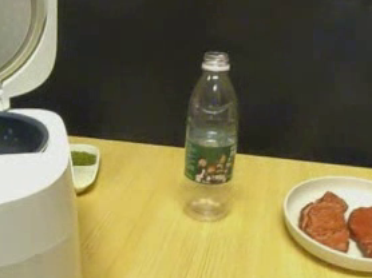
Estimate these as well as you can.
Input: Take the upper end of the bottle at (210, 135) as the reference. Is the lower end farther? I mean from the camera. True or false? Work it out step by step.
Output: Ends: lower (205, 220); upper (214, 51)
Axis, upper to lower (right, down, forward): x=-0.03, y=0.97, z=0.26
Result: True
